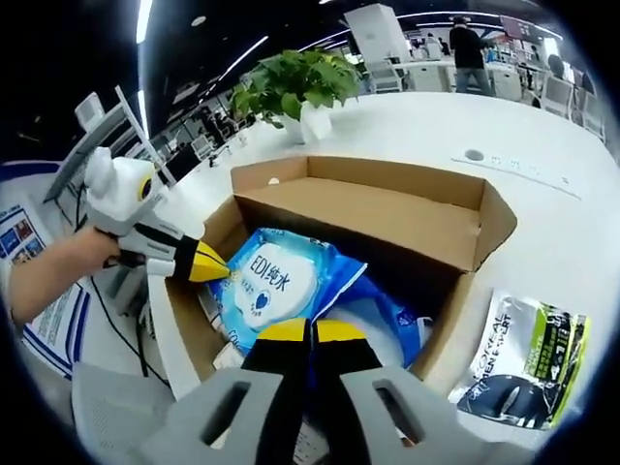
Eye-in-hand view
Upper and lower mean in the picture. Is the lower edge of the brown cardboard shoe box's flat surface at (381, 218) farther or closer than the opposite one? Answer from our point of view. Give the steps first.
Normal (right, down, forward): x=-0.06, y=-0.90, z=-0.43
Result: closer
